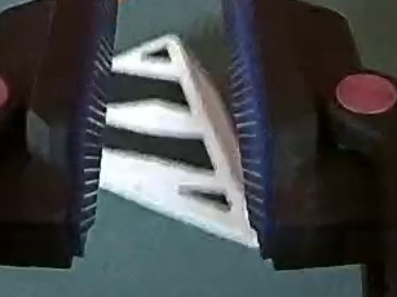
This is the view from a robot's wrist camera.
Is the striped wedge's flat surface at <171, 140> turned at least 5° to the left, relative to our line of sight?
Yes
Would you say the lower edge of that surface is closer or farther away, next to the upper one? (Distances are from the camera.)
Closer
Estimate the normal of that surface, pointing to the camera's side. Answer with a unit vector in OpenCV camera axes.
(-0.20, -0.15, -0.97)
